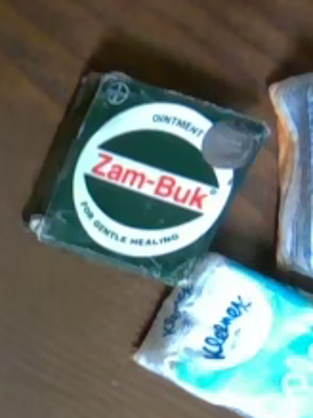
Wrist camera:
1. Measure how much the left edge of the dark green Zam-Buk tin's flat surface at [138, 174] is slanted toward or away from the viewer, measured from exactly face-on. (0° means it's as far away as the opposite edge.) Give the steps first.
Normal (right, down, forward): (0.39, 0.06, -0.92)
Result: 22° toward the viewer
